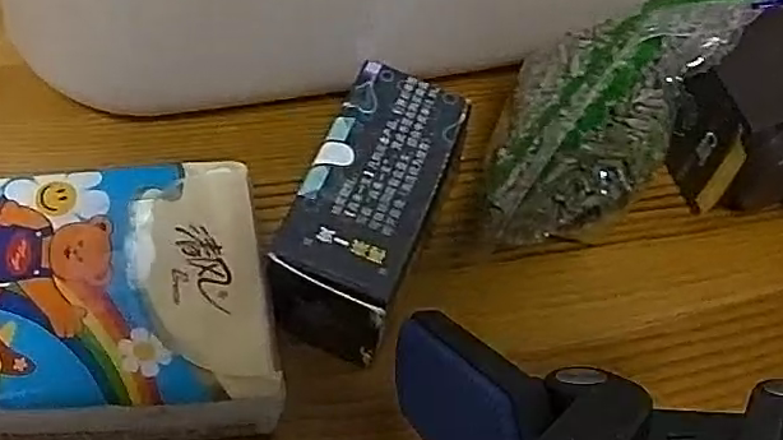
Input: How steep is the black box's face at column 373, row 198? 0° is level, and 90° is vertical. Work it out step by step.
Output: Normal (right, down, forward): x=0.18, y=-0.50, z=-0.85
Up: x=0.18, y=-0.52, z=-0.83
Result: 1 degree
